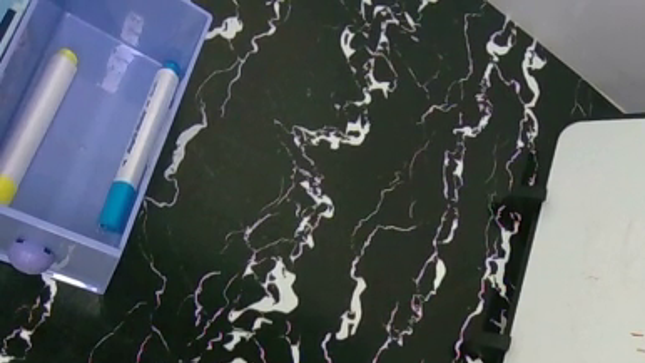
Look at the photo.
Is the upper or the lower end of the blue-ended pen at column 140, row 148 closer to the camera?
lower
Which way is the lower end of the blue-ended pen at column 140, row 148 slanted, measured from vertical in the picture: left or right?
left
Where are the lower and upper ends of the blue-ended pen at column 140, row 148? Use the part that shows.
column 108, row 231 and column 174, row 63
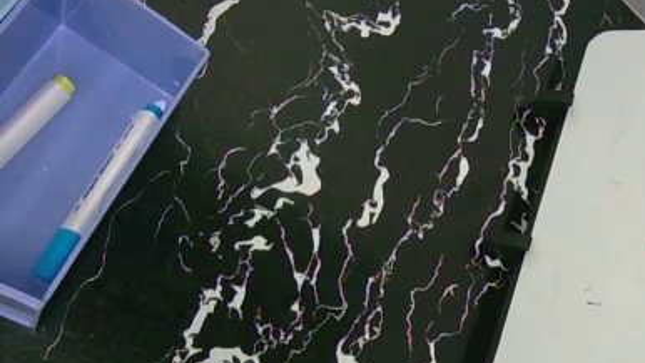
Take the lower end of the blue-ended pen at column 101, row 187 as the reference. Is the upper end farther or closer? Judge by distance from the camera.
farther
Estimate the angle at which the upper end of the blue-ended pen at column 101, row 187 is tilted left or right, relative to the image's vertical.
right by 33°
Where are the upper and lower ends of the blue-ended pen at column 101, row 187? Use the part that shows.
column 159, row 99 and column 41, row 279
